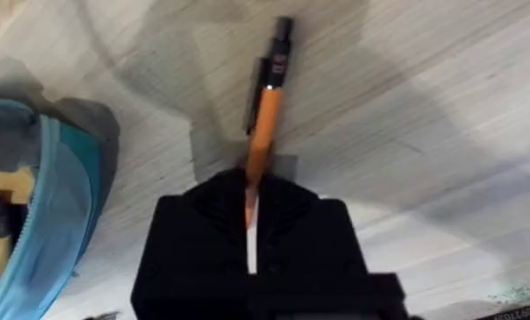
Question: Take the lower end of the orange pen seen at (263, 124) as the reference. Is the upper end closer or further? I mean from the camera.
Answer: Closer

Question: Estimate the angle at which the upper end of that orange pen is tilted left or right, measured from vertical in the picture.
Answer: Right by 11°

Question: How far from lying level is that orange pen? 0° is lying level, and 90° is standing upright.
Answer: 5°

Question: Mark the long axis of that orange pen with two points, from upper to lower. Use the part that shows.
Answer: (283, 16) and (244, 226)

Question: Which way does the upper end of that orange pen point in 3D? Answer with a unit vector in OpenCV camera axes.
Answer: [0.17, -0.85, -0.49]

